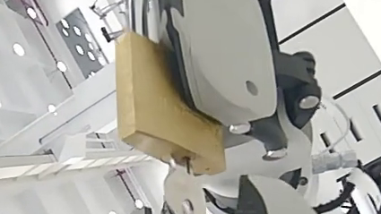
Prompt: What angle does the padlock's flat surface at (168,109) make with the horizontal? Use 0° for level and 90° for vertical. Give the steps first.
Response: Normal (right, down, forward): [0.75, -0.34, -0.57]
Up: [-0.83, 0.56, 0.09]
Result: 31 degrees

